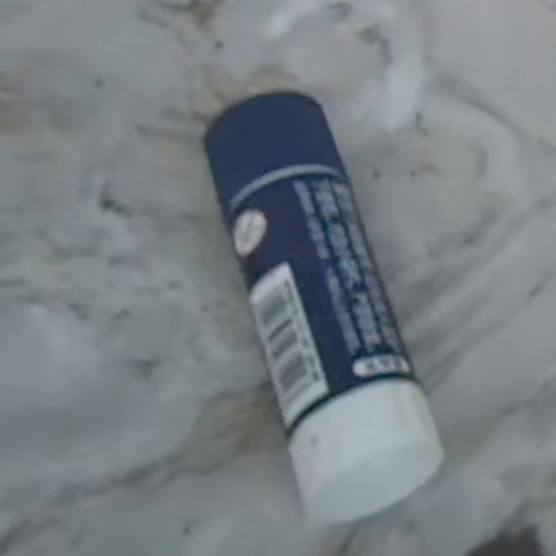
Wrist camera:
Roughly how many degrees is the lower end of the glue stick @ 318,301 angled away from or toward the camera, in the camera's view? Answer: Toward the camera by 34 deg.
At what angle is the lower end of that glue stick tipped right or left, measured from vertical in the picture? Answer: Right by 17 deg.
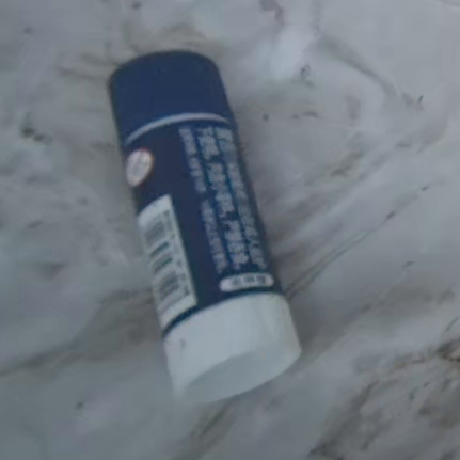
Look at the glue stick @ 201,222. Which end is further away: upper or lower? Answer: The upper end.
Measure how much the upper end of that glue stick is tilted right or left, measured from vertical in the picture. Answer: Left by 13 deg.
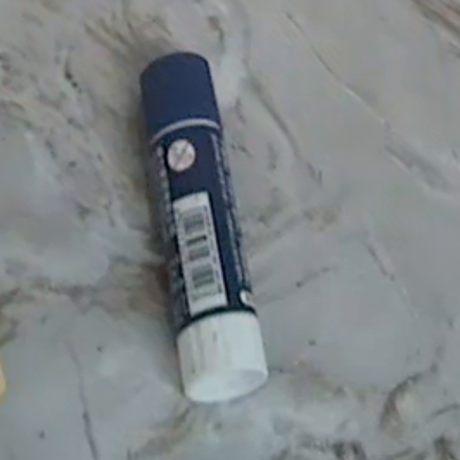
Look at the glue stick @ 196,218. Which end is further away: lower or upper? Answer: The upper end.
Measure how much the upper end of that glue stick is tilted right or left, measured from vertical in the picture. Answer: Left by 9 deg.
